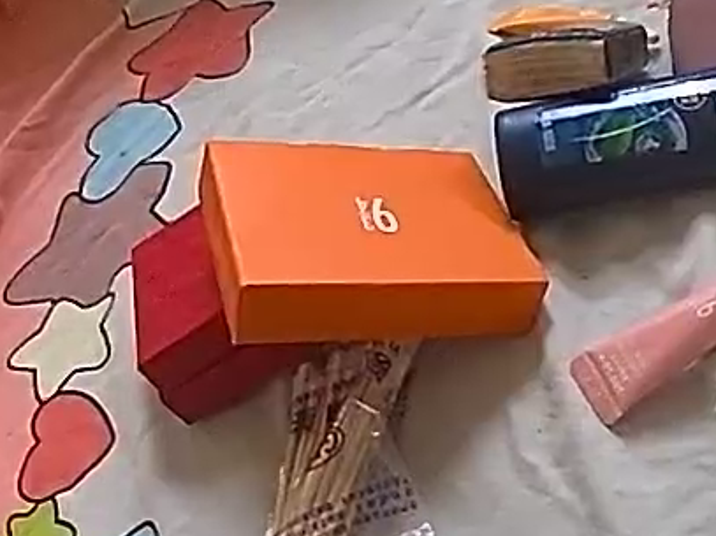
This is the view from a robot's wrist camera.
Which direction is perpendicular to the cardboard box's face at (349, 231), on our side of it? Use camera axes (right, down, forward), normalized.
(0.20, -0.77, -0.61)
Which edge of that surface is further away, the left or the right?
Right.
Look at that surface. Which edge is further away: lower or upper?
Upper.
